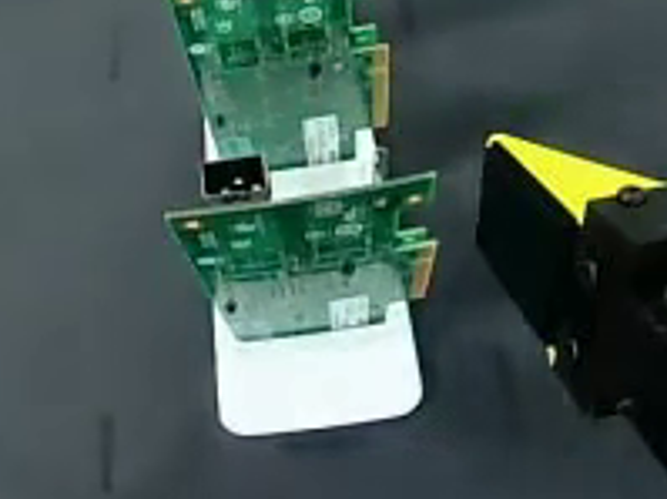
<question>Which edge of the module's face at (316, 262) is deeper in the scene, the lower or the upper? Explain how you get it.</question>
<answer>Normal (right, down, forward): (0.14, 0.91, -0.40)
Result: The lower edge</answer>
